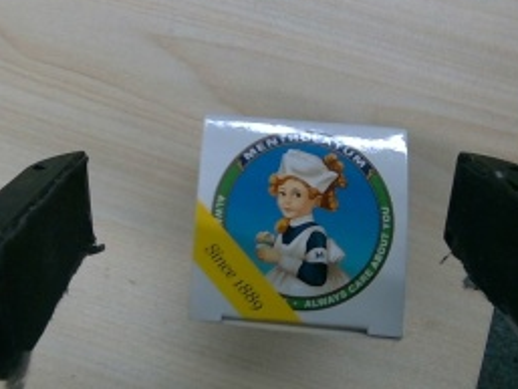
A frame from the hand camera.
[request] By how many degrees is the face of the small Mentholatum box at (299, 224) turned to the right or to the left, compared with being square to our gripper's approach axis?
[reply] 4° left
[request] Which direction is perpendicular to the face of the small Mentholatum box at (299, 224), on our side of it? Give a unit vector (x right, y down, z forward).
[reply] x=0.02, y=-0.04, z=-1.00
